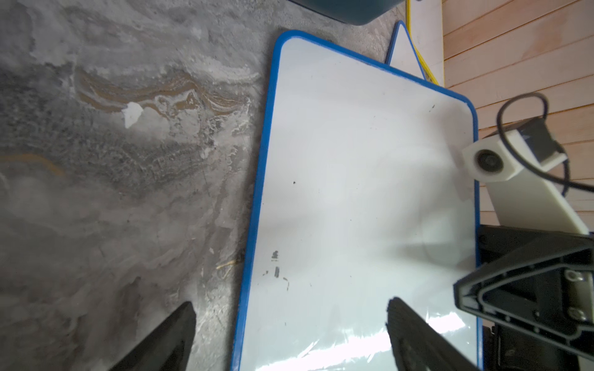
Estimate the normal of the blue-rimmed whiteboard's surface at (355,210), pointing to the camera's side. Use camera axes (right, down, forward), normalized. [0.33, -0.12, -0.94]
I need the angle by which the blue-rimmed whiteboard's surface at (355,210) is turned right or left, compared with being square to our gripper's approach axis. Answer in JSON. {"direction": "right", "degrees": 21}
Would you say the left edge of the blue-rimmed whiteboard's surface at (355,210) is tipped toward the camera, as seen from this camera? Yep.
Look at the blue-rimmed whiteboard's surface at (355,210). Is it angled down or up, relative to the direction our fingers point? Up.
